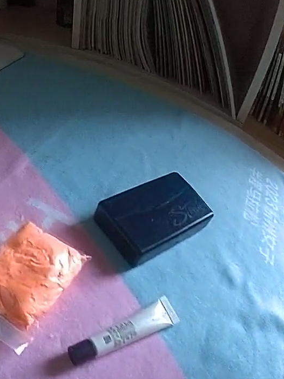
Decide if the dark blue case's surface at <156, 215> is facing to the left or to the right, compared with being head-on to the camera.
To the right
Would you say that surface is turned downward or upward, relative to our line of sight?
Upward
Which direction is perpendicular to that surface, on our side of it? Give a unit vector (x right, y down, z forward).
x=0.34, y=-0.64, z=-0.69
